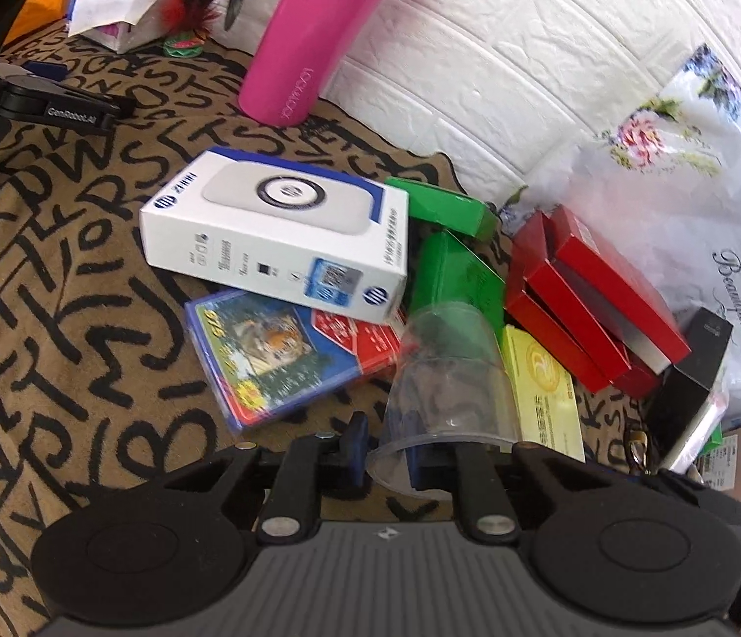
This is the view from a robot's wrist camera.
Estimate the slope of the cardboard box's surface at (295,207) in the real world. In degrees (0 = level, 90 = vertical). 15°
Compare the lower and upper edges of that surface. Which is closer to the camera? The lower edge
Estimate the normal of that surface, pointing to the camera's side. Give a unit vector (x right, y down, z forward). x=0.25, y=-0.62, z=-0.74
